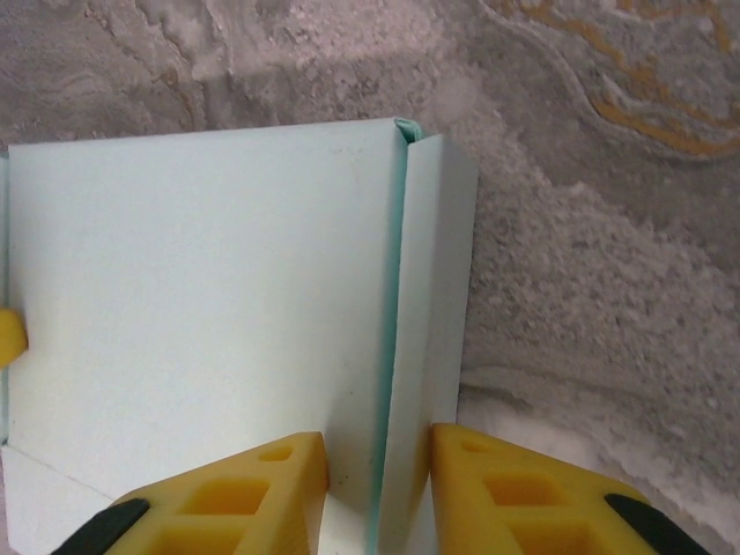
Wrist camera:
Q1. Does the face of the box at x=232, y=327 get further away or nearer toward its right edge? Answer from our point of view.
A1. nearer

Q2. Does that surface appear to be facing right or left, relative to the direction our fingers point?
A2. left

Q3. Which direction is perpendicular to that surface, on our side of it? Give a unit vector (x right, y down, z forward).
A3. (-0.46, 0.04, -0.89)

